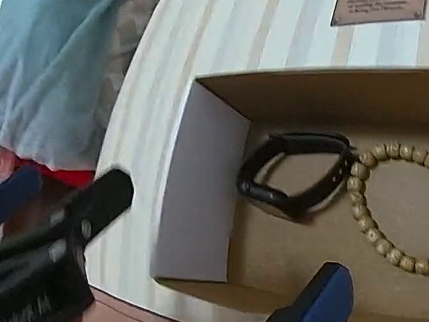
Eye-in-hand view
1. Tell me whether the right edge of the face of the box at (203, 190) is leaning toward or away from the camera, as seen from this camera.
away
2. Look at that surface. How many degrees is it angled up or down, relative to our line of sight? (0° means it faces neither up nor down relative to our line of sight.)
7 degrees down
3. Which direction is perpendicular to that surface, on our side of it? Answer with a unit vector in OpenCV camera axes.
x=0.72, y=0.06, z=-0.70
